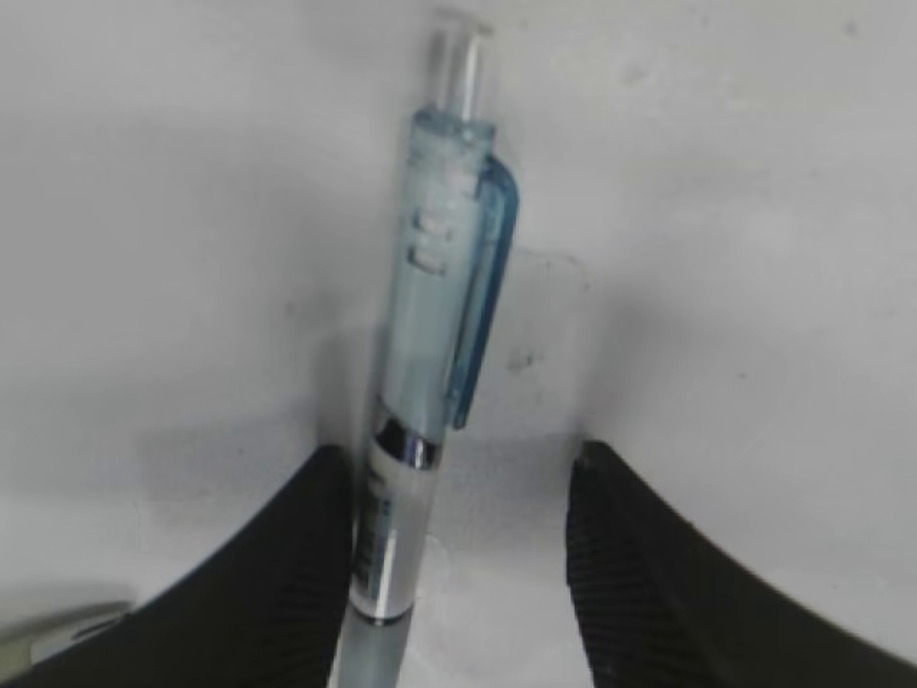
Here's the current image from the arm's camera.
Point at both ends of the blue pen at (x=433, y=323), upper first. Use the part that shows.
(x=487, y=19) and (x=378, y=631)
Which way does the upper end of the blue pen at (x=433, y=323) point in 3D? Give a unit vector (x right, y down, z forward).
(0.18, -0.90, -0.39)
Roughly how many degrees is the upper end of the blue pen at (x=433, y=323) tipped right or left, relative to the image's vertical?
10° right
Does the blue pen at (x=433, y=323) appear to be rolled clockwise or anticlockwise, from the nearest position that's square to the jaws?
clockwise
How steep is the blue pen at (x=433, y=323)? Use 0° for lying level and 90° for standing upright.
5°
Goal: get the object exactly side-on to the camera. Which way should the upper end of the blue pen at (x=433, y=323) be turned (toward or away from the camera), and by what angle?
turn it 26° away from the camera
